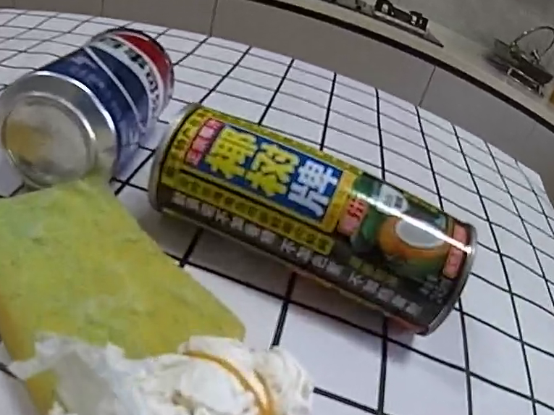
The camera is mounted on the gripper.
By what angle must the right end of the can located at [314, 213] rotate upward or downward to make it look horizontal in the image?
Turn it 27° upward.
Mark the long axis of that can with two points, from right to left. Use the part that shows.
[460, 294] and [160, 144]
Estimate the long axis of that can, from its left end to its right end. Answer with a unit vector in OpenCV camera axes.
[0.90, 0.43, -0.10]
